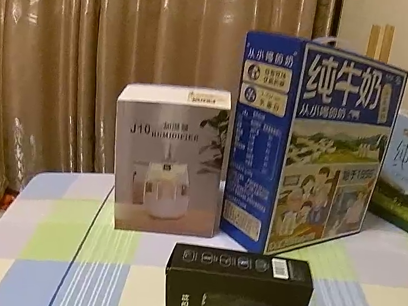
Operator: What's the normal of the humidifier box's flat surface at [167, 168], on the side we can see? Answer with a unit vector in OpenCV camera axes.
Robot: (-0.02, 0.30, -0.95)
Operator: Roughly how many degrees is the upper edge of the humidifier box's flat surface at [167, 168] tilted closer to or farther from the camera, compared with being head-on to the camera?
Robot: 20 degrees closer to the camera
